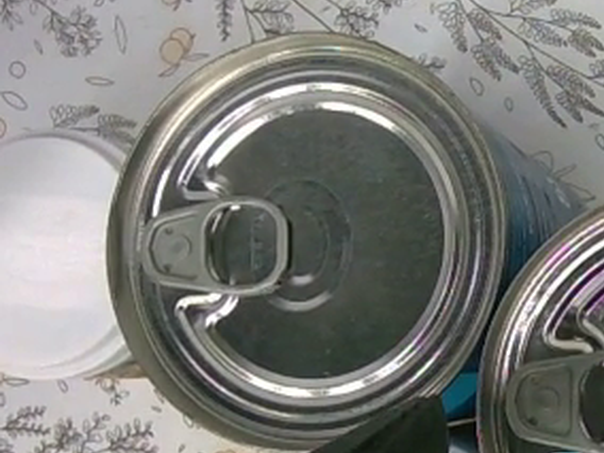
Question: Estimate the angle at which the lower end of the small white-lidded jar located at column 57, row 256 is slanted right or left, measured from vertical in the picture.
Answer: 2 deg right

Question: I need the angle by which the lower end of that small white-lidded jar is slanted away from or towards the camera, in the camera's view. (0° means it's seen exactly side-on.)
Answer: 8 deg towards

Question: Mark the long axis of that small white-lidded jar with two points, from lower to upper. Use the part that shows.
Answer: column 62, row 377 and column 53, row 133

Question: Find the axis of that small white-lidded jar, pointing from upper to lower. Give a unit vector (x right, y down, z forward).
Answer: [0.03, 0.99, -0.16]

